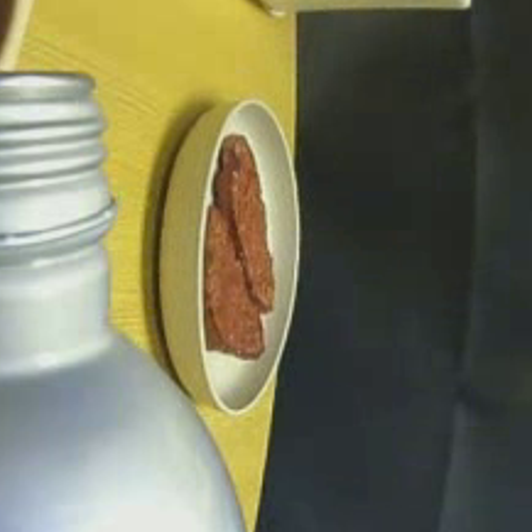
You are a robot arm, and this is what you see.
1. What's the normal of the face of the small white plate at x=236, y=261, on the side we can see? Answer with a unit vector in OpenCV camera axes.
[0.94, 0.00, -0.34]
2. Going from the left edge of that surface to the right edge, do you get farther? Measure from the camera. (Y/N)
Y
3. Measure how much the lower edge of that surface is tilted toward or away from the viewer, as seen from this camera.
toward by 1 deg
